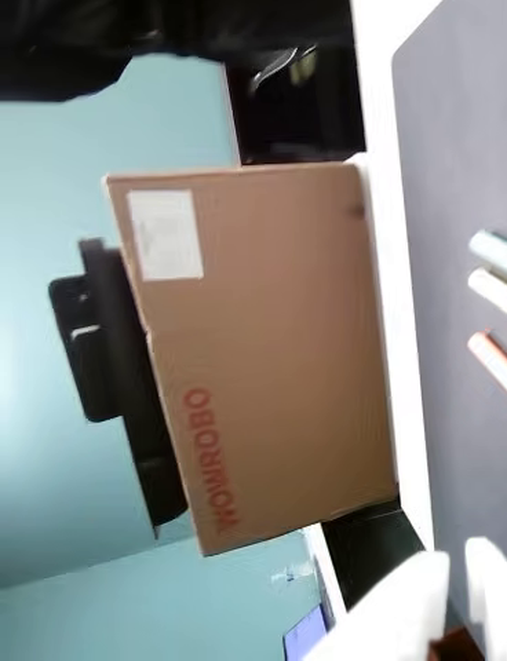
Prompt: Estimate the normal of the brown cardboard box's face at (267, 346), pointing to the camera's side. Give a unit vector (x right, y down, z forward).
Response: x=0.06, y=0.26, z=-0.96

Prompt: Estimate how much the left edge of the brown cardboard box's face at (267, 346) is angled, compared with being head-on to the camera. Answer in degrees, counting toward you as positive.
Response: 5

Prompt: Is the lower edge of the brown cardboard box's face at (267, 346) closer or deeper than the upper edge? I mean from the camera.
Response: Deeper.

